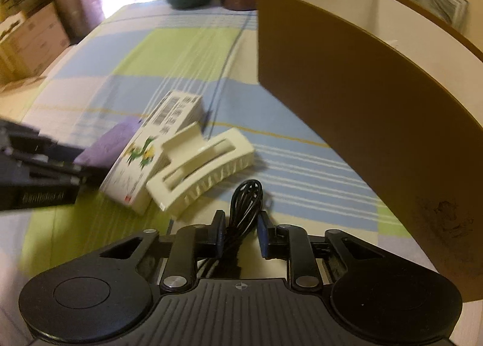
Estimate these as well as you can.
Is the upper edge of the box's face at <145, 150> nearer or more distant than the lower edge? more distant
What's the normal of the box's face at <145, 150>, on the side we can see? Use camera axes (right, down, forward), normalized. (-0.01, -0.48, -0.88)
